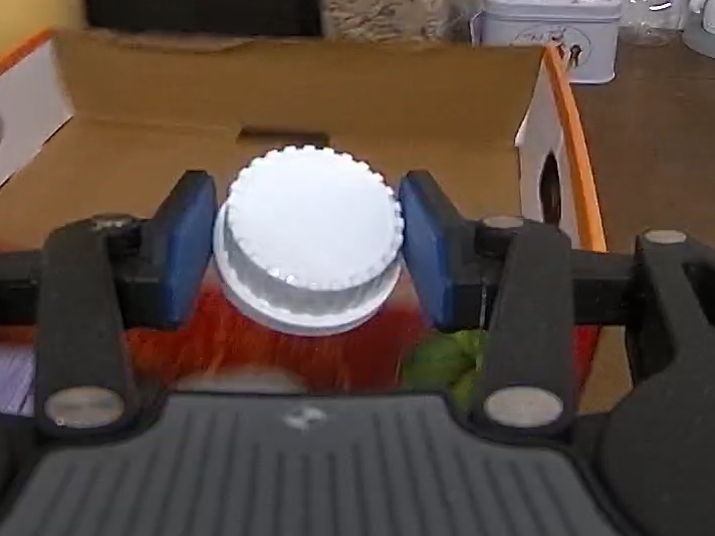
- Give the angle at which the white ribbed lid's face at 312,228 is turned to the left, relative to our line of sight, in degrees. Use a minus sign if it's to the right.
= -3
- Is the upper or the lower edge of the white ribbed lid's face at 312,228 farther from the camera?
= Upper.
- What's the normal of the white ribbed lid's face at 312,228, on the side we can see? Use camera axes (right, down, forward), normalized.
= (0.08, -0.52, -0.85)
